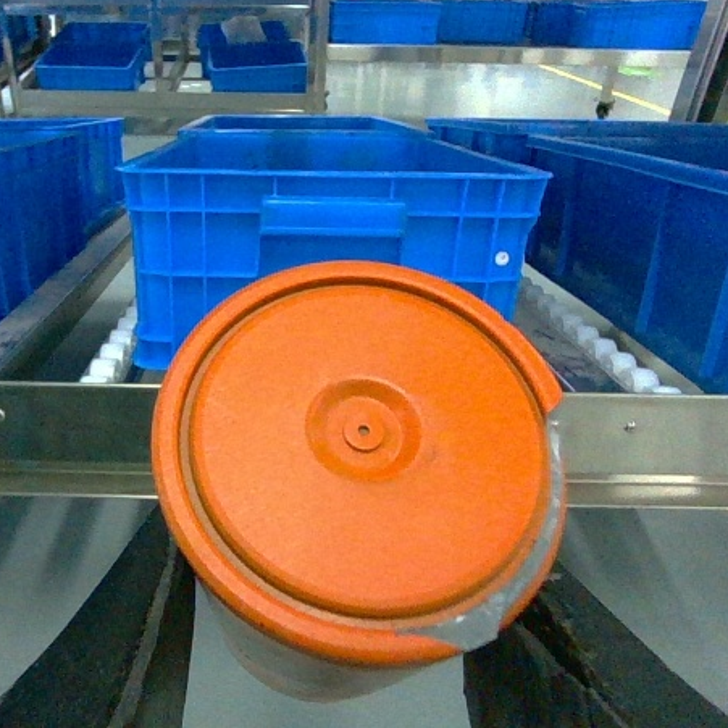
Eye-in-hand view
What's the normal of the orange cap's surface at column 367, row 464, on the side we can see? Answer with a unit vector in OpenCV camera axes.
x=0.16, y=-0.26, z=-0.95
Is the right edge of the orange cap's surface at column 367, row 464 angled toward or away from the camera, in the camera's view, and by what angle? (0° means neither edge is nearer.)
Away by 10 deg.
